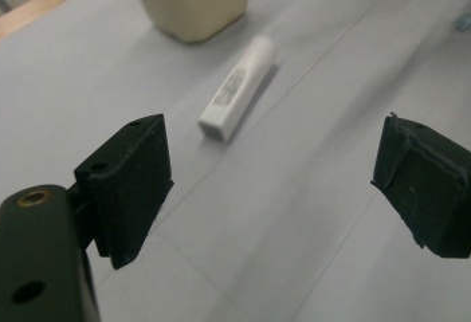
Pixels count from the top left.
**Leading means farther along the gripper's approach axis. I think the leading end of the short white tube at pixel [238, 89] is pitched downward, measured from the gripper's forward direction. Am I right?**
No

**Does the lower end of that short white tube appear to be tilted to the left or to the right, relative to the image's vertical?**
Left

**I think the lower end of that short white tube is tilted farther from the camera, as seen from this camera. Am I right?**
No

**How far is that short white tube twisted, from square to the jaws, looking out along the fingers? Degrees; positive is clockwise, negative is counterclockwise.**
34

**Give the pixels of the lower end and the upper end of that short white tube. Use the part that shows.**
[208, 136] and [270, 40]

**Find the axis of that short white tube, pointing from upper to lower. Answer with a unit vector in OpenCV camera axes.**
[-0.46, 0.81, -0.36]

